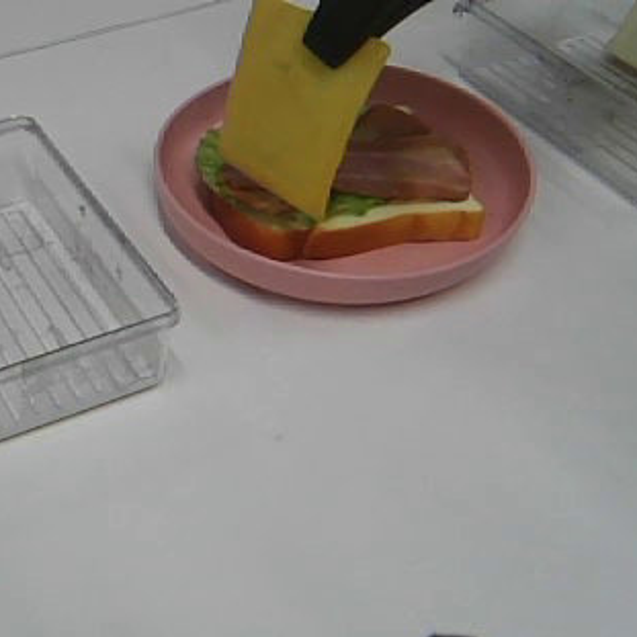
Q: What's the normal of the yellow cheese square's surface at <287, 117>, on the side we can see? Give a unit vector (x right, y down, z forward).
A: (-0.59, 0.44, -0.68)
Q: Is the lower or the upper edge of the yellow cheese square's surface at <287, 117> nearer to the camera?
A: Upper
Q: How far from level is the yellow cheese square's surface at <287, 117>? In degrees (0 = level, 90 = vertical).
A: 88 degrees
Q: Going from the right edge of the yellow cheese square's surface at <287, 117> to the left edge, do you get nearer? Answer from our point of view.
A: No
